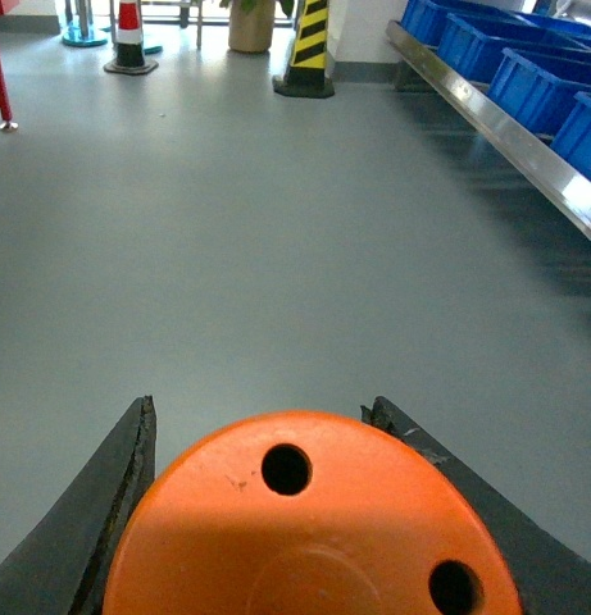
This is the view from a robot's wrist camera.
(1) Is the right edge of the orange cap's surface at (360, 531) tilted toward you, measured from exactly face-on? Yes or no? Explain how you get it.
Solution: Normal (right, down, forward): x=0.19, y=-0.44, z=-0.88
Result: No.
